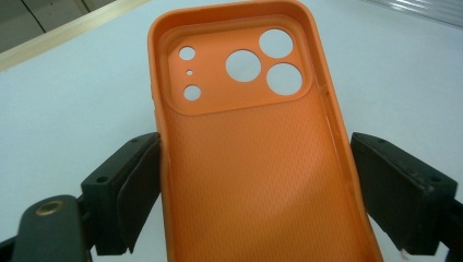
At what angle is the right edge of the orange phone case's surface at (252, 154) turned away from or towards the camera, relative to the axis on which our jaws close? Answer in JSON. {"direction": "none", "degrees": 0}
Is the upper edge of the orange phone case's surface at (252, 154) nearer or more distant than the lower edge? more distant
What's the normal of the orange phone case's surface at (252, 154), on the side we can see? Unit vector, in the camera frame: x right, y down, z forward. x=-0.01, y=-0.25, z=-0.97
